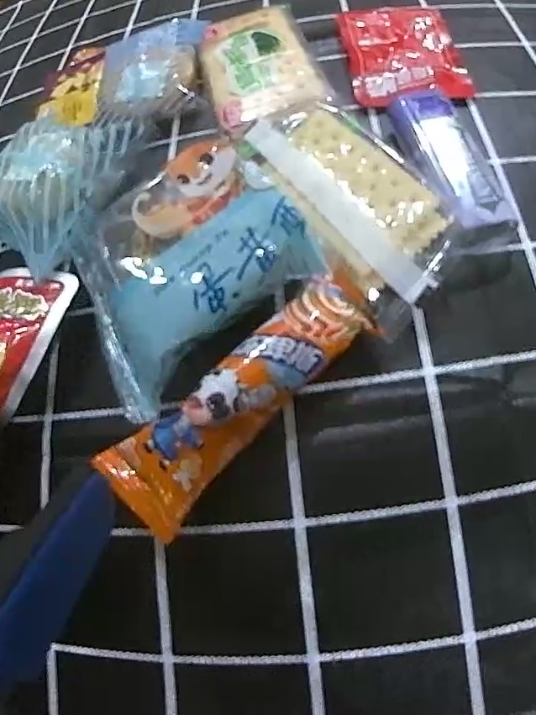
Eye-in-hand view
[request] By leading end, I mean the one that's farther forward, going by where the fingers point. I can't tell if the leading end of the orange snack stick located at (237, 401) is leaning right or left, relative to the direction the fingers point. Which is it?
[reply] Right.
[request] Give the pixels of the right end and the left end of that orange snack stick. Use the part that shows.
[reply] (347, 294) and (128, 507)
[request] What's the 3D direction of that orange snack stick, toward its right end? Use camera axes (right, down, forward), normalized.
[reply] x=0.71, y=-0.68, z=0.18
